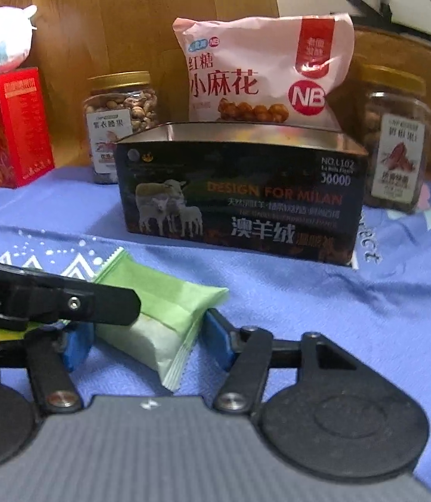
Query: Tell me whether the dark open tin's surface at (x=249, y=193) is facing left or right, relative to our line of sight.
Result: Left
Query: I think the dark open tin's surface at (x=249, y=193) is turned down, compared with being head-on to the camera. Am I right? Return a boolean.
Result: True
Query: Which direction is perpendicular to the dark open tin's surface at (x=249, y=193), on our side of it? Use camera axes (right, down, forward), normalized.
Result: (-0.27, 0.50, -0.82)
